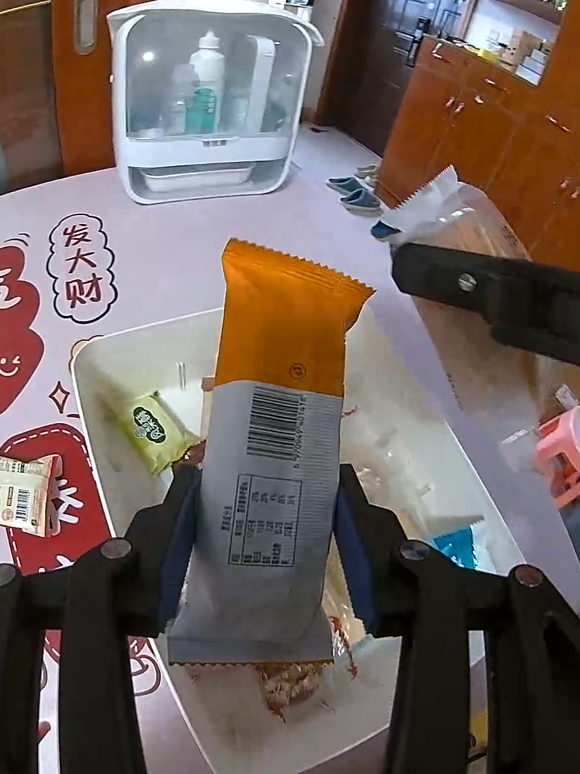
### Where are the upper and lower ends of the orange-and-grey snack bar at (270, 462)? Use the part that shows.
(292, 244) and (244, 677)

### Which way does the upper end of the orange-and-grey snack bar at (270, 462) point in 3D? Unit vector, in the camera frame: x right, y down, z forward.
x=0.09, y=-0.97, z=0.24

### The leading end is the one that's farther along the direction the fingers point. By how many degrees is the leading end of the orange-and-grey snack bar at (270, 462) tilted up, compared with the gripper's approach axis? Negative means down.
60

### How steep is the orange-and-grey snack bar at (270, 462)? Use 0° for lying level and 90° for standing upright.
19 deg.

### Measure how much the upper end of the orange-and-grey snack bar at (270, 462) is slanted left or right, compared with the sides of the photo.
6 deg right.

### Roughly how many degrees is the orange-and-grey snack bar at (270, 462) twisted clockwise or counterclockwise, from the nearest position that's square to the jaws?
7 deg clockwise.

